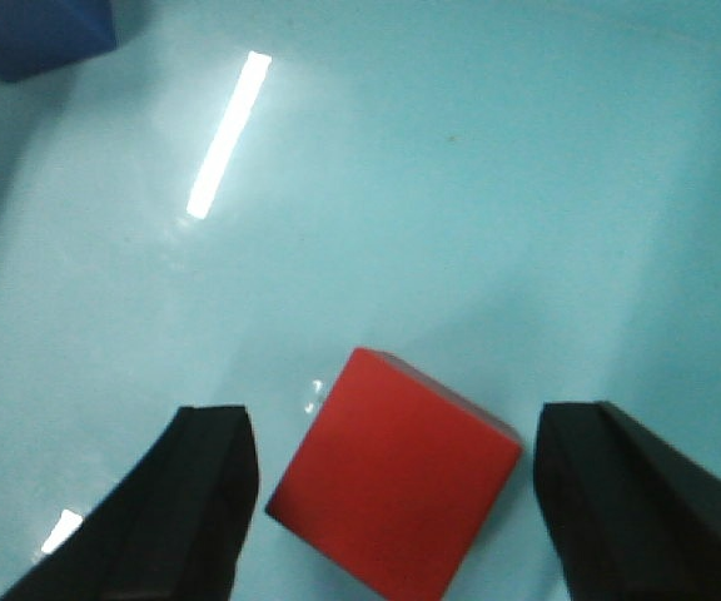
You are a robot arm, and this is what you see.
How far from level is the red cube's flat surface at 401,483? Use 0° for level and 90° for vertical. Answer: 1 degree
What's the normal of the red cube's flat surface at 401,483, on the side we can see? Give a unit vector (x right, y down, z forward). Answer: (-0.19, -0.13, -0.97)
